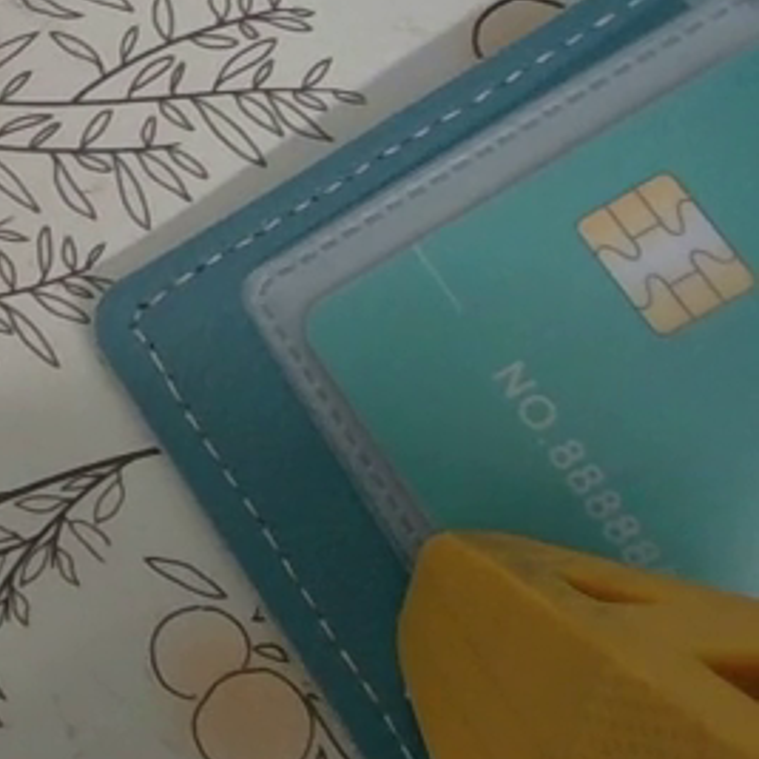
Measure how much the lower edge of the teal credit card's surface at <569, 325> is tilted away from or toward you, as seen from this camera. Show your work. Normal (right, down, forward): (0.23, -0.04, -0.97)
Result: 6 deg toward.
